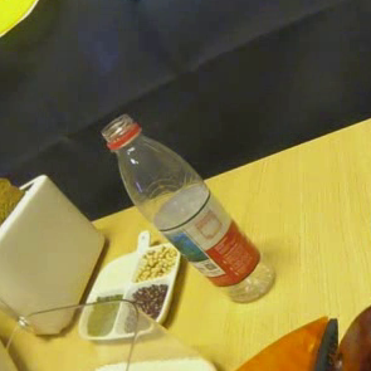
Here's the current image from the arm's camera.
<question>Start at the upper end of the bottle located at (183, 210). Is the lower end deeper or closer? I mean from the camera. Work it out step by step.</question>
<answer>Ends: lower (262, 295); upper (113, 120)
Axis, upper to lower (right, down, forward): x=0.57, y=0.79, z=0.23
Result: deeper</answer>
